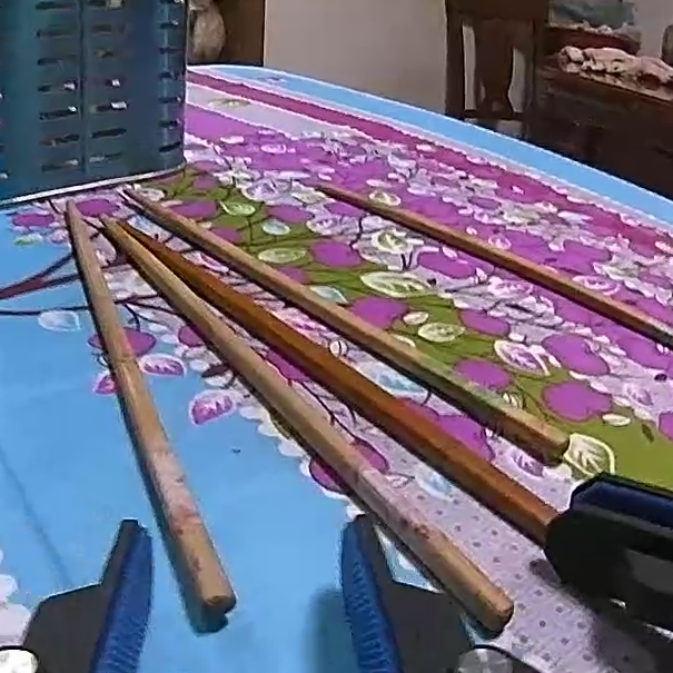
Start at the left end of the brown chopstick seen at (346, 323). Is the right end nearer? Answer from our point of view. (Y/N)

Y

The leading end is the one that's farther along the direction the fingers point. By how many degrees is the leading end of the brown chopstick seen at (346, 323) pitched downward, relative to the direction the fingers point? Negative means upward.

-17

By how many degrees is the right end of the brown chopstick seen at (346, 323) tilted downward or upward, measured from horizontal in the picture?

31 deg downward

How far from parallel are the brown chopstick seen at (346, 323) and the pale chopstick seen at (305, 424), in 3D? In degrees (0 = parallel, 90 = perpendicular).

8 deg

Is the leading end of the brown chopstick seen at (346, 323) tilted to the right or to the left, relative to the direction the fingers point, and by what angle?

37 deg to the left

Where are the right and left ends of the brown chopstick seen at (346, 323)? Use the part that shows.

(562, 457) and (125, 196)

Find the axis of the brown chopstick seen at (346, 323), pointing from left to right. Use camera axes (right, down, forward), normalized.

[0.68, 0.42, -0.60]

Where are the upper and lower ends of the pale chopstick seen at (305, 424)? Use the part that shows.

(105, 221) and (505, 626)

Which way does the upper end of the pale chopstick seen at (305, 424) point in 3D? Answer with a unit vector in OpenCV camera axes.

[-0.57, -0.45, 0.68]

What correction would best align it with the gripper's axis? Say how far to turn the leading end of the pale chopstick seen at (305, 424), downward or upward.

turn it 17 deg downward

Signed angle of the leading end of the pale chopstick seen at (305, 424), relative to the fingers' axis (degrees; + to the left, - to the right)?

29

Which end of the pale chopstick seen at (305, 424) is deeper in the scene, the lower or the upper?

the upper end

